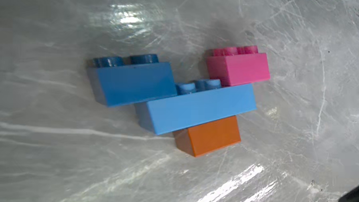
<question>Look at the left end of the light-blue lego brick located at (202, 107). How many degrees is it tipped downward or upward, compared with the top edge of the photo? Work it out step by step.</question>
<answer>Ends: left (139, 123); right (254, 94)
Result: 14° downward</answer>
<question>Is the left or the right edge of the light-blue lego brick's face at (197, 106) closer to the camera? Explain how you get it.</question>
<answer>Normal (right, down, forward): (0.30, 0.06, -0.95)
Result: the left edge</answer>
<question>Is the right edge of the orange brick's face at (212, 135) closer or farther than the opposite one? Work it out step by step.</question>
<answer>Normal (right, down, forward): (0.30, 0.06, -0.95)
Result: farther</answer>
